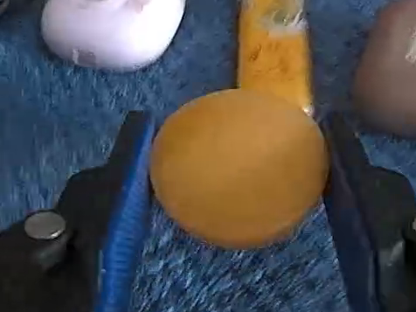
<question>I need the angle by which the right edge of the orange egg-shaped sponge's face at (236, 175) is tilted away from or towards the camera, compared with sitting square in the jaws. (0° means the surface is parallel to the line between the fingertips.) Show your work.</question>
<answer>Normal (right, down, forward): x=-0.10, y=-0.32, z=-0.94
Line between the fingertips: x=1.00, y=0.01, z=-0.05
Result: 3 deg towards</answer>
